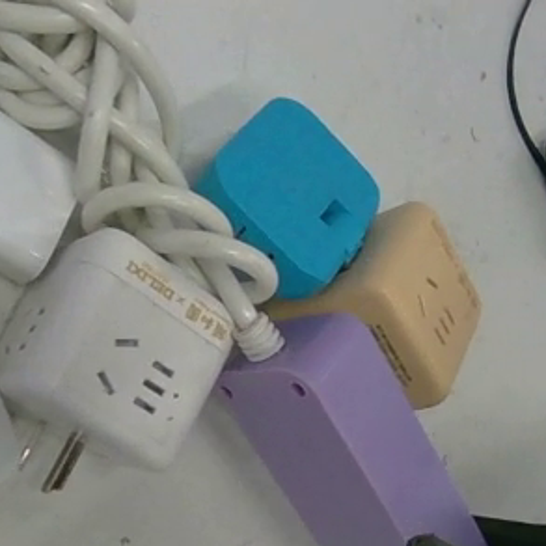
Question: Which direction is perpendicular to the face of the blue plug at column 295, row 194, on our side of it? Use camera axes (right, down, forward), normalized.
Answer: (0.54, -0.25, -0.80)

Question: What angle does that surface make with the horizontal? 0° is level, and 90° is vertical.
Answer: 8°

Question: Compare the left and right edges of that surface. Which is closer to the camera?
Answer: the left edge

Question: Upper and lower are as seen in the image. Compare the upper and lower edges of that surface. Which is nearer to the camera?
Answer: the lower edge

